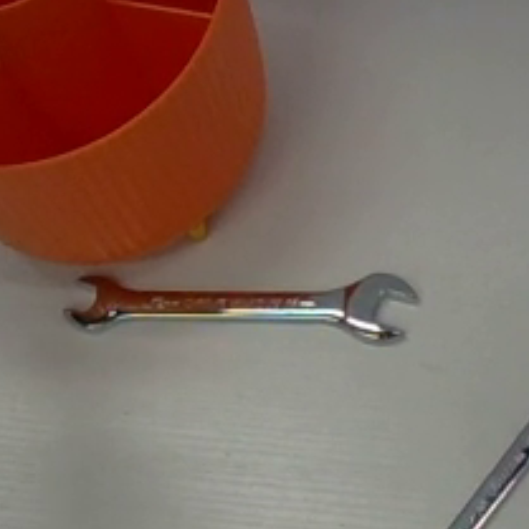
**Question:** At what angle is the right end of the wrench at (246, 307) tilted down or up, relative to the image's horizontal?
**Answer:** down by 1°

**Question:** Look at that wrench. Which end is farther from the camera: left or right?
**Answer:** the left end

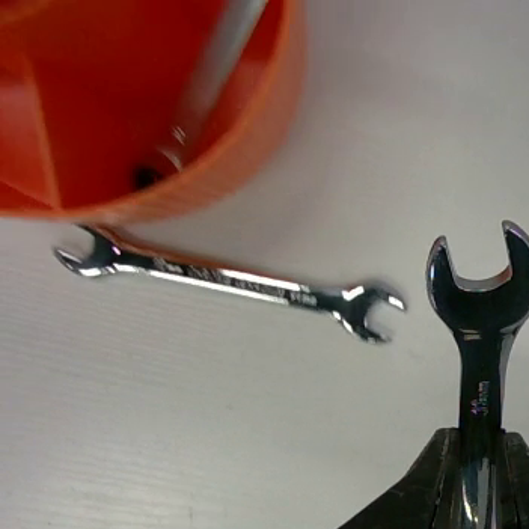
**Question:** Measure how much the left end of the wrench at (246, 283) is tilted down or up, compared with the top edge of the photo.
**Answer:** up by 12°

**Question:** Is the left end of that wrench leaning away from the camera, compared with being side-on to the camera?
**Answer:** yes

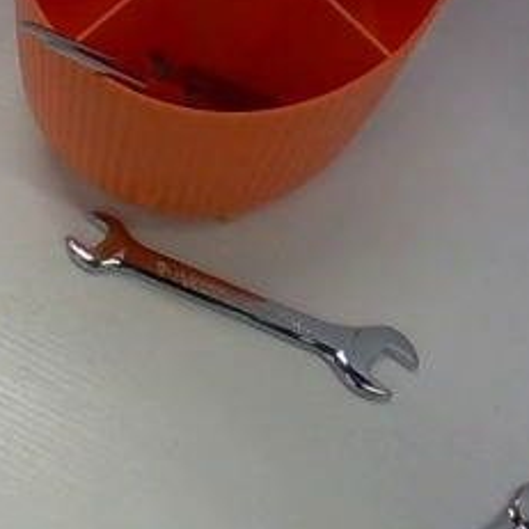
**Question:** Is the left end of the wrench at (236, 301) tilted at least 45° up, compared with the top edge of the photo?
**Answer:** no

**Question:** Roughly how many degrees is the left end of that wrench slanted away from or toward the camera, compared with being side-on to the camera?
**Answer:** toward the camera by 2°

